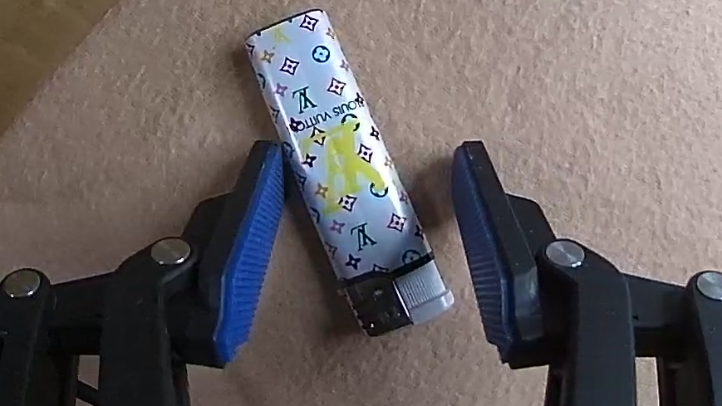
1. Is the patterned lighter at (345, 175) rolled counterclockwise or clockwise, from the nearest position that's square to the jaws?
Counterclockwise
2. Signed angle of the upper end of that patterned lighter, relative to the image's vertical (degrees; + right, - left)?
-23
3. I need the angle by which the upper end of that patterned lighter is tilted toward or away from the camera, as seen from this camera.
3° away
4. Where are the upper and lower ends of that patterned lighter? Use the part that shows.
(283, 20) and (413, 327)
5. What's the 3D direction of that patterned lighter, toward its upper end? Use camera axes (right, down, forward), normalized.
[-0.39, -0.92, -0.01]
